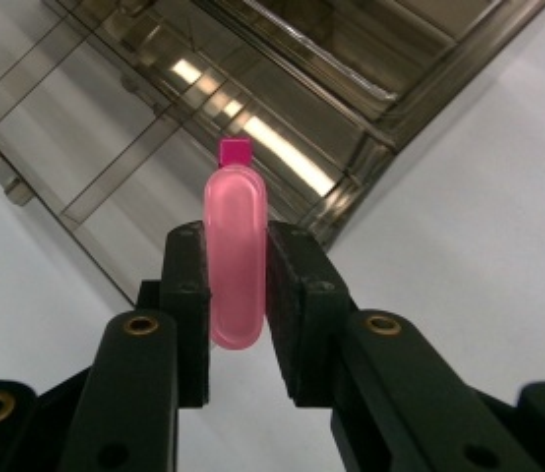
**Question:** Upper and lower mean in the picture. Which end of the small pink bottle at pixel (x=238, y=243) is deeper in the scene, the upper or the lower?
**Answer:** Lower.

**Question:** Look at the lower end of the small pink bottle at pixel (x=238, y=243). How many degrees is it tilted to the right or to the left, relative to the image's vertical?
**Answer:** 0 deg.

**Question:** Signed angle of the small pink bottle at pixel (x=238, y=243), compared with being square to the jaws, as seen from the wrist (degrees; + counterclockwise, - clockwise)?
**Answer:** 1

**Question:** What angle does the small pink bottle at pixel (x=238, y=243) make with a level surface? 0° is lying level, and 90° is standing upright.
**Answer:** 25 deg.

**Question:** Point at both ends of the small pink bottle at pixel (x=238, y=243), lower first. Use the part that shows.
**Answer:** (x=239, y=349) and (x=237, y=138)

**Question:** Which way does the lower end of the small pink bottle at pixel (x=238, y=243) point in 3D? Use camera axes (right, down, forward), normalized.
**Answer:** [-0.01, 0.99, 0.15]

